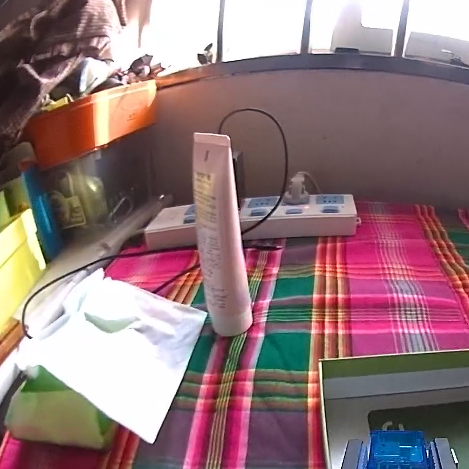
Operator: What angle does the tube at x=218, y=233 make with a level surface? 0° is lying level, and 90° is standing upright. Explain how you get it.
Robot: Ends: upper x=209, y=130; lower x=235, y=335
Axis, lower to upper (right, down, forward): [-0.13, -0.93, -0.35]
Up: [-0.14, -0.90, -0.41]
Result: 86°
